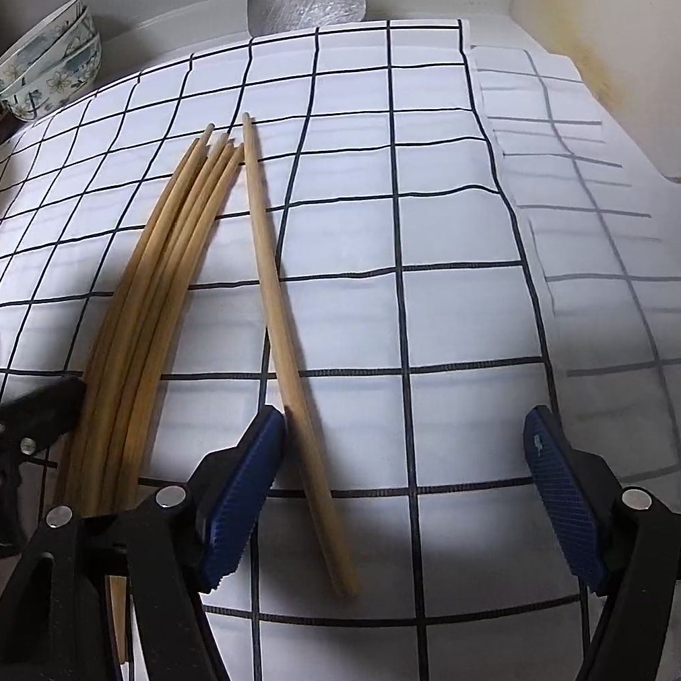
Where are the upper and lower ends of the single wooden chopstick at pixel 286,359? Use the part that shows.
249,114 and 353,597

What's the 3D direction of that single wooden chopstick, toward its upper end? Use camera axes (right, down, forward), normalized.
x=-0.25, y=-0.84, z=0.49

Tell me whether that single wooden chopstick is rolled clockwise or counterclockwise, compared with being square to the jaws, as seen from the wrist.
counterclockwise

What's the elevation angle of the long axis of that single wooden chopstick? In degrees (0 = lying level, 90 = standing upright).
0 degrees

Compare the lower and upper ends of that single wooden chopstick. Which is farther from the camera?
upper

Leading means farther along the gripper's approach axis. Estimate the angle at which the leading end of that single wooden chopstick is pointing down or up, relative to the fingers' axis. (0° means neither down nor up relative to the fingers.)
up by 44 degrees

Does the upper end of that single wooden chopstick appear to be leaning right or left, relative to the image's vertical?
left

